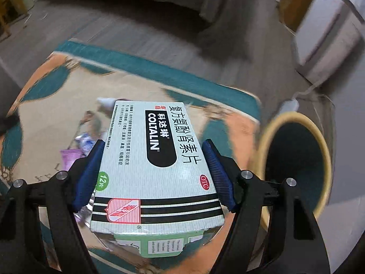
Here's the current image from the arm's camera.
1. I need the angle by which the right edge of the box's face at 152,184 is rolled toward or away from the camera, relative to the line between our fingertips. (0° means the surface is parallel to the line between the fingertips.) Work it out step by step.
Normal (right, down, forward): x=0.16, y=-0.76, z=-0.63
Line between the fingertips: x=0.98, y=-0.02, z=0.17
Result: 3 degrees away
